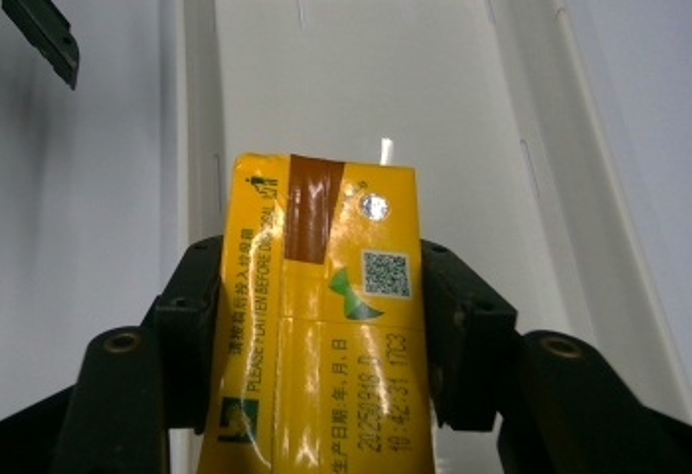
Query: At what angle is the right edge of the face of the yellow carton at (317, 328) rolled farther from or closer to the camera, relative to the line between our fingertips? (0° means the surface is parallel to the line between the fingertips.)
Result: 0 degrees.
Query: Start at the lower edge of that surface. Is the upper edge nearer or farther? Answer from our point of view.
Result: Farther.
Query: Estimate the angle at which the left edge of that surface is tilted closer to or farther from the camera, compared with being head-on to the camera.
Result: 6 degrees closer.
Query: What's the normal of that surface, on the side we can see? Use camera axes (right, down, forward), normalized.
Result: (0.16, -0.37, -0.92)
